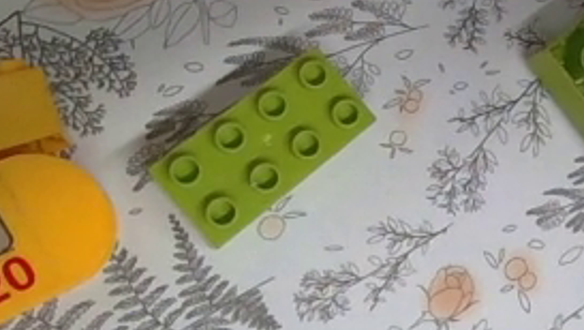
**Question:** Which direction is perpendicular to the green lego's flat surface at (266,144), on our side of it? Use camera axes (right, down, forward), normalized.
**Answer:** x=0.11, y=-0.12, z=-0.99

